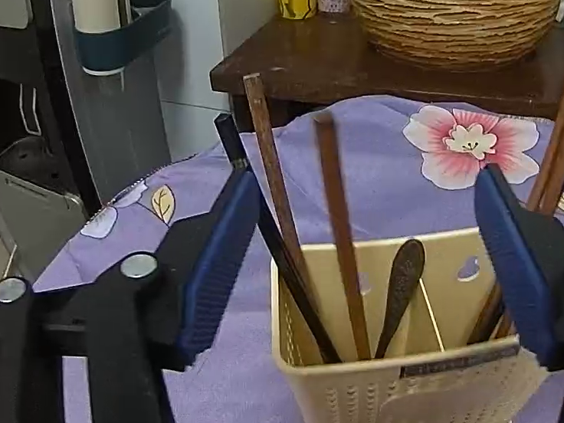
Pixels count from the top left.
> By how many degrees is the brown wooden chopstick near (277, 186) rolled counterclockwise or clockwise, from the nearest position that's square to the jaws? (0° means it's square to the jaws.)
CCW by 12 deg.
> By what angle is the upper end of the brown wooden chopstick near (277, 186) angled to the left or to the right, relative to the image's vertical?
Left by 15 deg.
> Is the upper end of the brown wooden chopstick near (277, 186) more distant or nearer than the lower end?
Nearer.
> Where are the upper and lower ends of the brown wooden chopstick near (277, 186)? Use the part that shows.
(250, 74) and (308, 296)
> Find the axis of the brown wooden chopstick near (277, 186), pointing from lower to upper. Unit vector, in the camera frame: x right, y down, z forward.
x=-0.23, y=-0.90, z=-0.37
